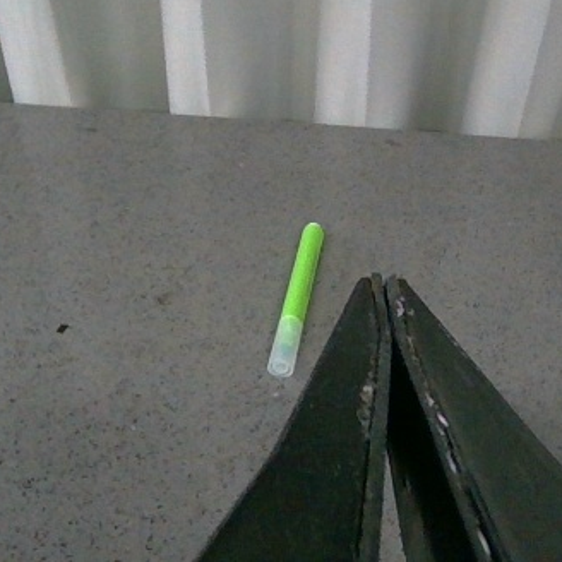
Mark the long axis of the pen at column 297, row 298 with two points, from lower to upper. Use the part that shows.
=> column 277, row 376 and column 315, row 223
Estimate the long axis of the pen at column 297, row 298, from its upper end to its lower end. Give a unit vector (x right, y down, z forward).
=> [-0.18, 0.64, -0.75]
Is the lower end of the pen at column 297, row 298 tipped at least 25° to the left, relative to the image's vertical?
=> No.
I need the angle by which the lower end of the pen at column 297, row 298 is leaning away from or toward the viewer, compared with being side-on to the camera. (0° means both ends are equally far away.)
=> Toward the viewer by 48°.
